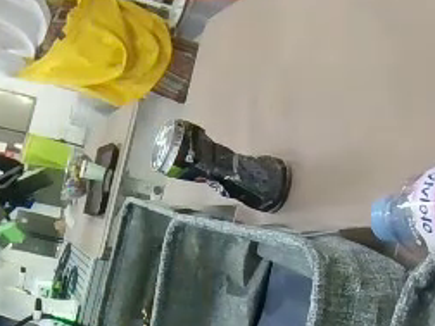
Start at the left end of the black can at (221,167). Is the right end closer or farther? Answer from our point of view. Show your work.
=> Ends: right (288,194); left (154,142)
Axis, left to right (right, down, forward): (0.88, 0.34, 0.32)
Result: farther
